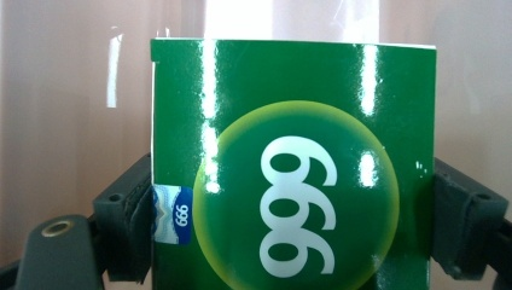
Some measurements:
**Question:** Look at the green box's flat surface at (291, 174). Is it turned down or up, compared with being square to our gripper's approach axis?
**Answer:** up

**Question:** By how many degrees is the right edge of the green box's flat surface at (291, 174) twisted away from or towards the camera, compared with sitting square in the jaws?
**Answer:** towards by 1 deg

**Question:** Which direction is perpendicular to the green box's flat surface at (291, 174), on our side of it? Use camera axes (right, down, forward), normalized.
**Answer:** (-0.01, 0.03, -1.00)

